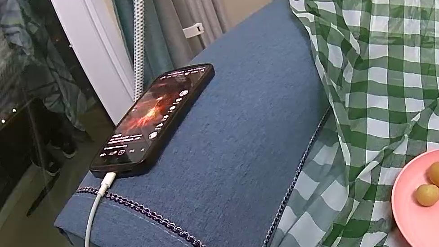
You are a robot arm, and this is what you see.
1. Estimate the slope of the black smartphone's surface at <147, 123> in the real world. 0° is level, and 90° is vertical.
4°.
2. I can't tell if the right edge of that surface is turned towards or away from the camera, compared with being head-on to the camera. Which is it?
Towards the camera.
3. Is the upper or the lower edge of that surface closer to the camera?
The lower edge.
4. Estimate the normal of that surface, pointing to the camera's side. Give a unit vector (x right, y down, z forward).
x=-0.30, y=-0.80, z=-0.52
